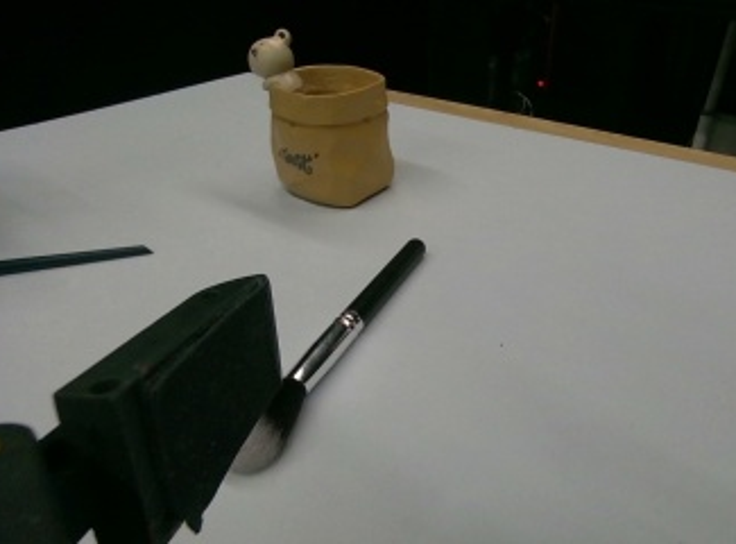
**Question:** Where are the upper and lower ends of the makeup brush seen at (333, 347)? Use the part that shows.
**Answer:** (418, 241) and (235, 471)

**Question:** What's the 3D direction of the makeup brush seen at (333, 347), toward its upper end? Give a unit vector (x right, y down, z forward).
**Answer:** [0.45, -0.52, 0.73]

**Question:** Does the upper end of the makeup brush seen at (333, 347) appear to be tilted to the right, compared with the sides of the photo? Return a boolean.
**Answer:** True

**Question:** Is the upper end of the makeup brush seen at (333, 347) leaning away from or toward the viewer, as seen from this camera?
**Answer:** Away.

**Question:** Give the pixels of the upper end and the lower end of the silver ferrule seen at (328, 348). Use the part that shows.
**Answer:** (357, 314) and (298, 384)

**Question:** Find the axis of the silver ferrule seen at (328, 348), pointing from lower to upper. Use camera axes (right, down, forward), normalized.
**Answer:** [0.48, -0.53, 0.70]

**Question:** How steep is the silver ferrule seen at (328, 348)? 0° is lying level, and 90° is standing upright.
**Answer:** 1°.

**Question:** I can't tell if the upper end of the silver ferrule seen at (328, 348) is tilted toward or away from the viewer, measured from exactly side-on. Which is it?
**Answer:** Away.

